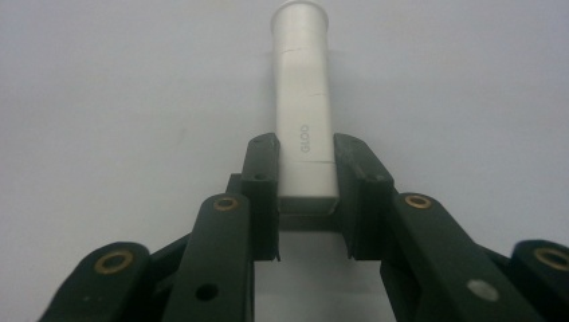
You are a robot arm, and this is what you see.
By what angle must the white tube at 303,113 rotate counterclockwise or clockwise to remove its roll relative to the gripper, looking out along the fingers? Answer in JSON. {"turn": "clockwise", "degrees": 2}
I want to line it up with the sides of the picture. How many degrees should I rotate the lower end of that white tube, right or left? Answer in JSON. {"turn": "left", "degrees": 3}
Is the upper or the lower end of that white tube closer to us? the lower end
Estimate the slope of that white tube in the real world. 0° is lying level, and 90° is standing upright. 6°
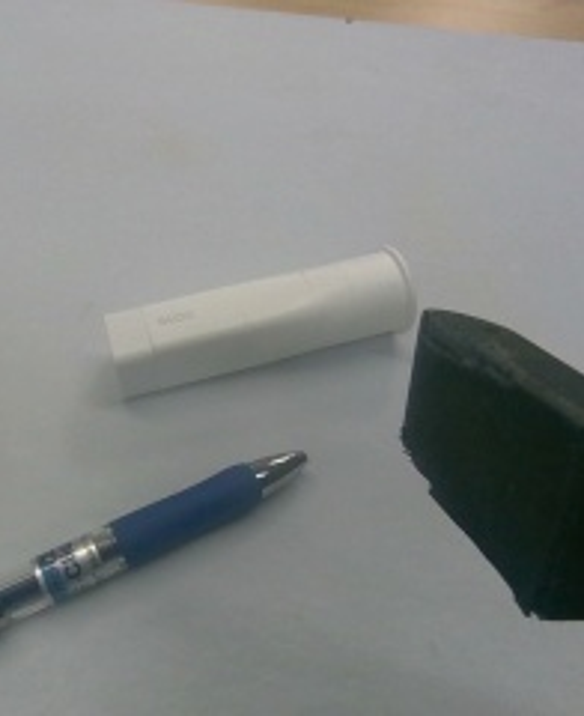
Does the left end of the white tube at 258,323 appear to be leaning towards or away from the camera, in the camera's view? towards
